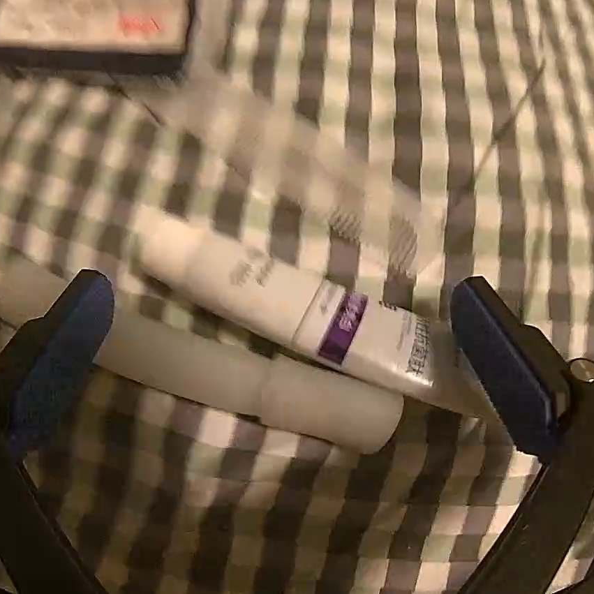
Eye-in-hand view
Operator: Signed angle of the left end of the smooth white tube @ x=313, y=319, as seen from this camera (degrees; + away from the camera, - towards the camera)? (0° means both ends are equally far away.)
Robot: 2
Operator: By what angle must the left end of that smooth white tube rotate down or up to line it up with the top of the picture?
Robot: turn it down by 25 degrees
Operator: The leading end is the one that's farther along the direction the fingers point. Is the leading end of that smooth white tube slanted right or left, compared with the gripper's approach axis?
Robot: left
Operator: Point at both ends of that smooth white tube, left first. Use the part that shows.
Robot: x=134, y=224 and x=500, y=393
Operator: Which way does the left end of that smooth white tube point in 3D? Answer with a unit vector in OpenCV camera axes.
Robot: (-0.90, -0.44, 0.08)
